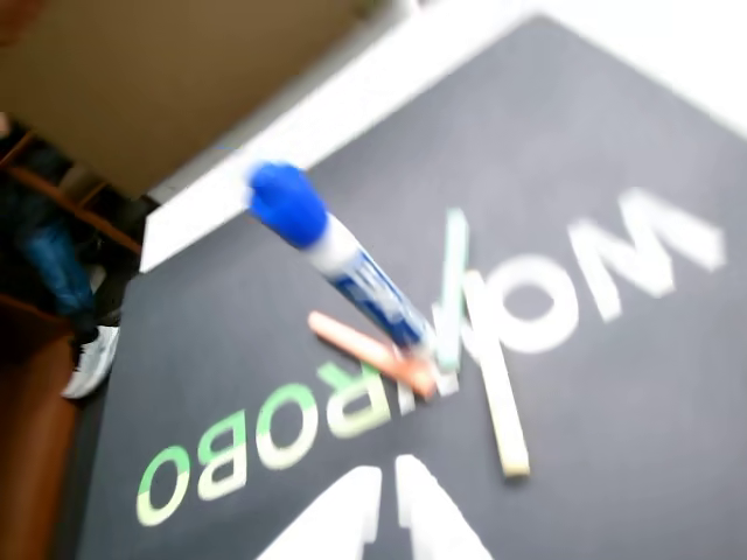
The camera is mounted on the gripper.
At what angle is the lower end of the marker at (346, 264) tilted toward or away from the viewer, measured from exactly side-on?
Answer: Away from the viewer by 46°.
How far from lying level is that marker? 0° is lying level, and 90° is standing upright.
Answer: 86°.
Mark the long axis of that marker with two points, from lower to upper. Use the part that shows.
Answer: (431, 353) and (256, 169)
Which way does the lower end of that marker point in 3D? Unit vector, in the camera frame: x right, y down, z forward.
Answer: [0.48, 0.52, 0.71]
